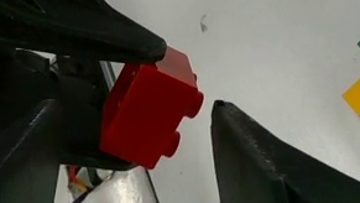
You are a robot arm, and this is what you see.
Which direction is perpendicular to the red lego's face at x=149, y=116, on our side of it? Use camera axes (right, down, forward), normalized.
[0.08, 0.45, -0.89]

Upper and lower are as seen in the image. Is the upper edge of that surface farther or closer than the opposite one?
closer

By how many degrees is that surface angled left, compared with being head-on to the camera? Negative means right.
-1

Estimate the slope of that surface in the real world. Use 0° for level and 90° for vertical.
57 deg

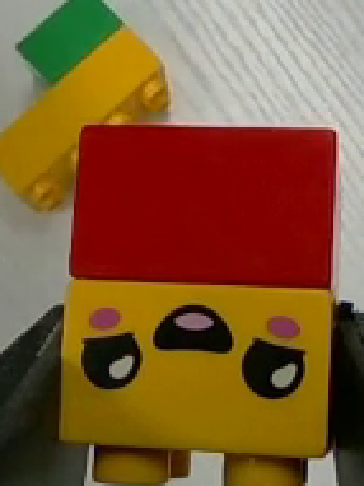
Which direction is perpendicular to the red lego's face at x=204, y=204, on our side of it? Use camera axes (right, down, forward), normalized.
[-0.14, -0.15, -0.98]

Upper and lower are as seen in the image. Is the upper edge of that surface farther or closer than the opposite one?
farther

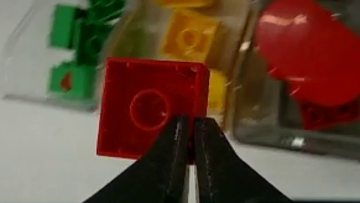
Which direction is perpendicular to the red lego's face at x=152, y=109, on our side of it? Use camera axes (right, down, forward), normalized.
[-0.22, 0.03, -0.97]

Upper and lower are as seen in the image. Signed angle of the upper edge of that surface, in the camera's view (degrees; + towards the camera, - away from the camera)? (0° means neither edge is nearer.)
3

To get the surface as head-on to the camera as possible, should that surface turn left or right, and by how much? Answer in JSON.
{"turn": "right", "degrees": 16}

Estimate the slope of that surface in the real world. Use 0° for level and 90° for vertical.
13 deg

